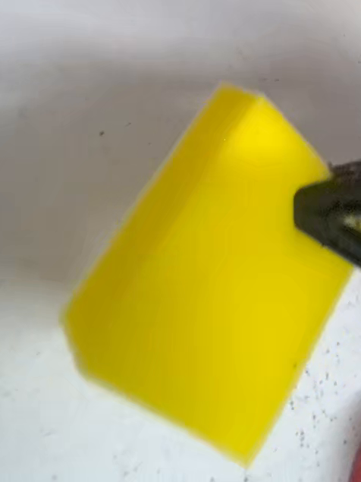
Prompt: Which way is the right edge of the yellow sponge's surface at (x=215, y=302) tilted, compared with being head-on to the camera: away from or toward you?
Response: away from me

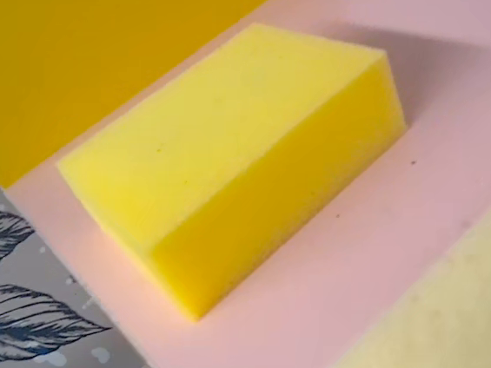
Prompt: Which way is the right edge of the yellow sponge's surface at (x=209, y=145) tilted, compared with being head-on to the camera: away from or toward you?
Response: toward me

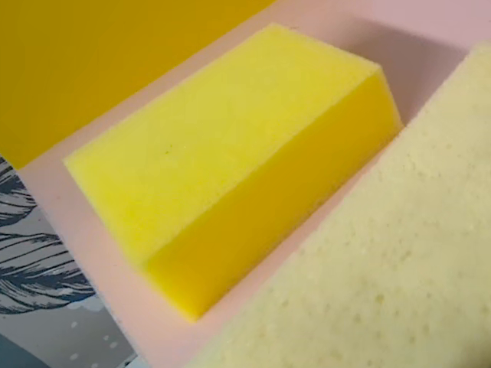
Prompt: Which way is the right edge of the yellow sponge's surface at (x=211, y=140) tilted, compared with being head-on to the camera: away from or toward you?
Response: toward me

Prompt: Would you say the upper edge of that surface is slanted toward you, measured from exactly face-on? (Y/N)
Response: N

